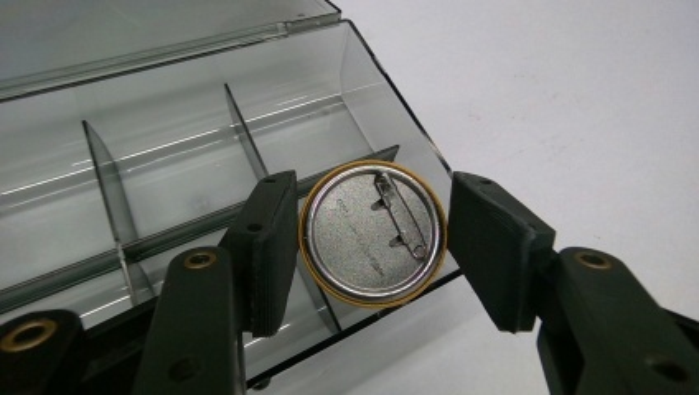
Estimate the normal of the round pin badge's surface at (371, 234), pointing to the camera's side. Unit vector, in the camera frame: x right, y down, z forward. [0.00, -0.21, -0.98]
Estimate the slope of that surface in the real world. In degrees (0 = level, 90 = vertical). 15°.
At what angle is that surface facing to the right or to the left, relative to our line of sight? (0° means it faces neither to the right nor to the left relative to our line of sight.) Right by 4°.
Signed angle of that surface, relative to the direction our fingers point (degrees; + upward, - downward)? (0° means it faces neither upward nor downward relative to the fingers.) 29
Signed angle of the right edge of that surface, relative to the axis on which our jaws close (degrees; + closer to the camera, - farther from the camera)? 0
